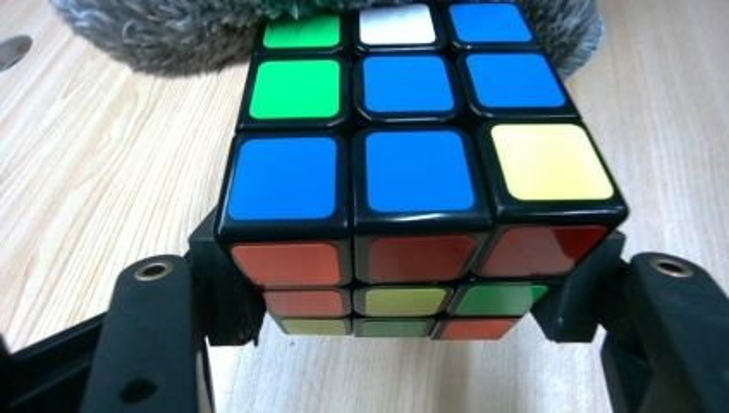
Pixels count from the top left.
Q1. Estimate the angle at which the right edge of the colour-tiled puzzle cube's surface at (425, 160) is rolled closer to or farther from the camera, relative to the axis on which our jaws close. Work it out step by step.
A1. Normal (right, down, forward): (-0.03, -0.47, -0.88)
Line between the fingertips: (1.00, 0.00, 0.00)
Result: 1 degree closer

